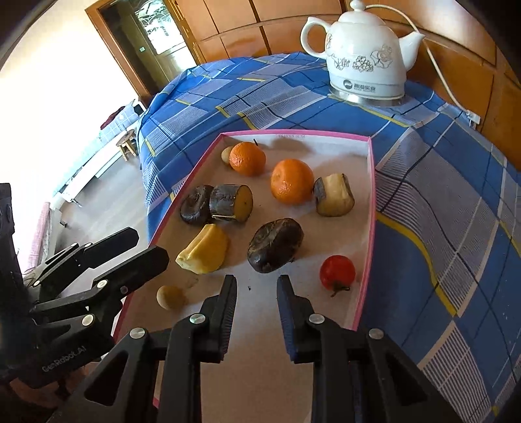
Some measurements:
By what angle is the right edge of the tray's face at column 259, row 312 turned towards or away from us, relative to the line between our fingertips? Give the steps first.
Normal (right, down, forward): [-0.27, -0.54, -0.79]
Line between the fingertips: [1.00, 0.00, 0.02]
Result: 17° towards us.

